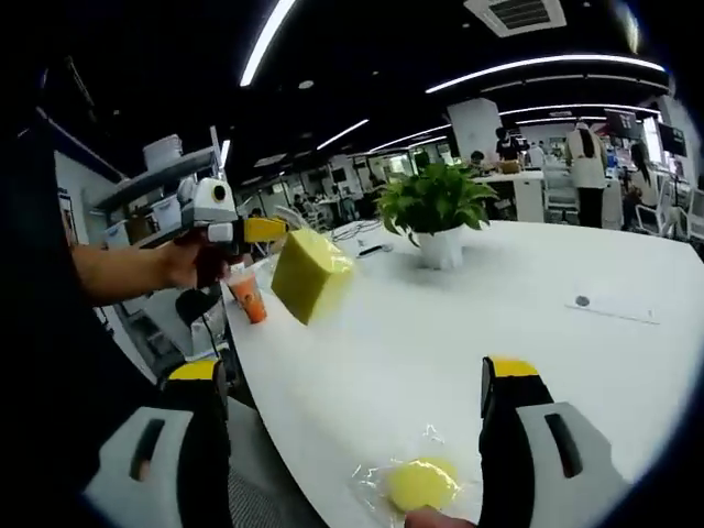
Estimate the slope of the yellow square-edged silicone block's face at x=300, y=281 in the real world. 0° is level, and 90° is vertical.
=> 75 degrees.
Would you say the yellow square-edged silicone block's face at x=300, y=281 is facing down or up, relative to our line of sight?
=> Down.
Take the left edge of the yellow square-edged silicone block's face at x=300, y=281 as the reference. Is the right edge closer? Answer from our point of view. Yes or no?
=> Yes.
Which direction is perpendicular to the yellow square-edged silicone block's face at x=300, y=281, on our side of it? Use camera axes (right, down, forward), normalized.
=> x=-0.57, y=0.17, z=-0.80
